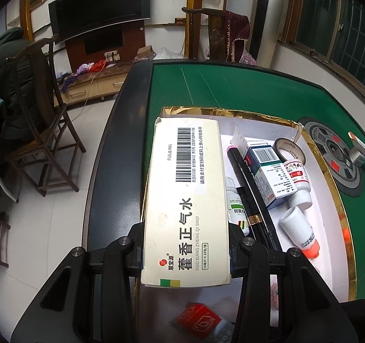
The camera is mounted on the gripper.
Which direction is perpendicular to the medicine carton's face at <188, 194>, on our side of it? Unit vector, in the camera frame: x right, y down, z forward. (-0.02, -0.46, -0.89)
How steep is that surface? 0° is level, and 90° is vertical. 10 deg
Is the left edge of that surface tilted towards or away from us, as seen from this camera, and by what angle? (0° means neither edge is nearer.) 0 deg
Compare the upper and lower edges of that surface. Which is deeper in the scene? upper
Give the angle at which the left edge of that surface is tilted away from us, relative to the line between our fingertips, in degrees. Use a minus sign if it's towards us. 1
